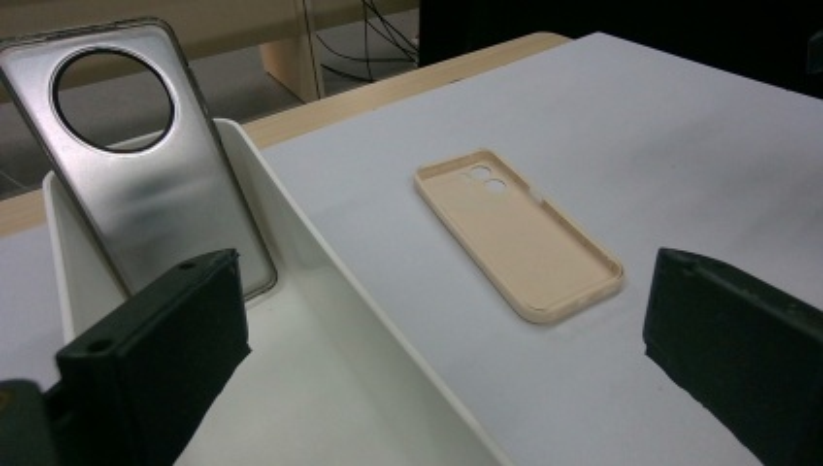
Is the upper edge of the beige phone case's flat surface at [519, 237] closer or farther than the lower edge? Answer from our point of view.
Farther
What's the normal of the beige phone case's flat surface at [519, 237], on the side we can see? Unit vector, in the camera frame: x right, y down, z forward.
[0.00, -0.73, -0.68]
